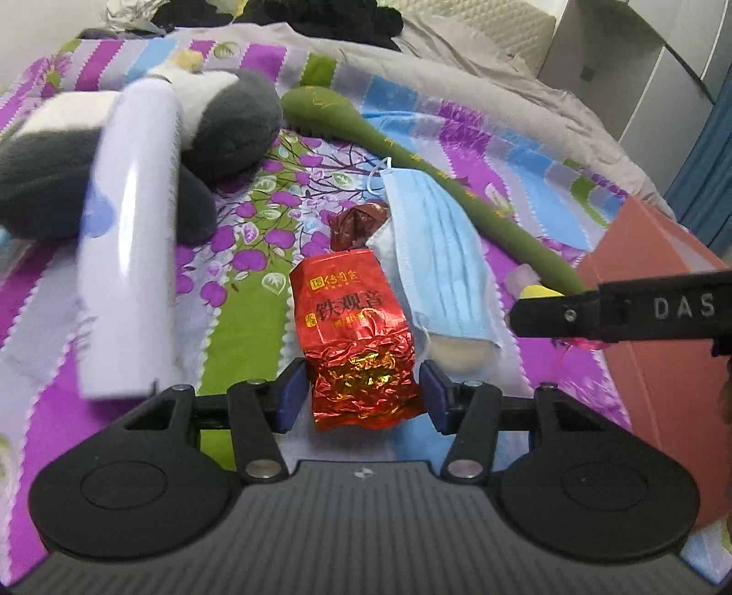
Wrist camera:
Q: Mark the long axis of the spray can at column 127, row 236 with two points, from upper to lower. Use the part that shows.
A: column 161, row 78 and column 129, row 398
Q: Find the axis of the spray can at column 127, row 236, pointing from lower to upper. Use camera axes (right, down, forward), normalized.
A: (-0.20, -0.95, 0.25)
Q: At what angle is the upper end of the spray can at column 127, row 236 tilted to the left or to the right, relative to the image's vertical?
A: 6 degrees to the right
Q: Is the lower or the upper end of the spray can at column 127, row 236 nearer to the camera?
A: The lower end
